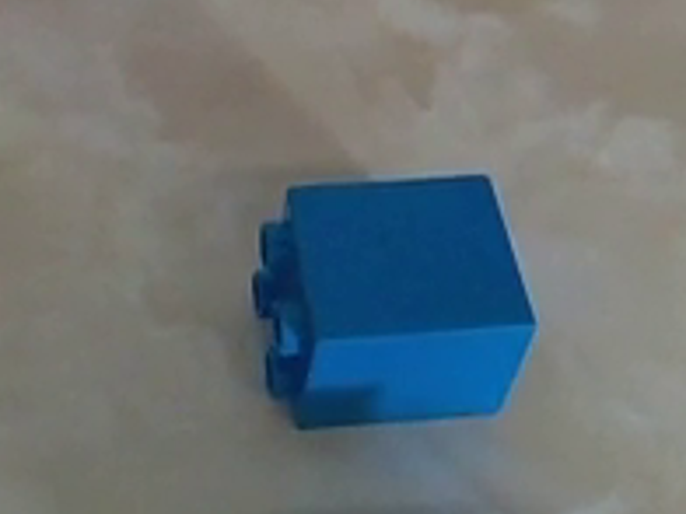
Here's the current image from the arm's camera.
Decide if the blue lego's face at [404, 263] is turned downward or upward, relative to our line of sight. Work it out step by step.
Normal (right, down, forward): x=0.12, y=-0.52, z=-0.85
Result: up

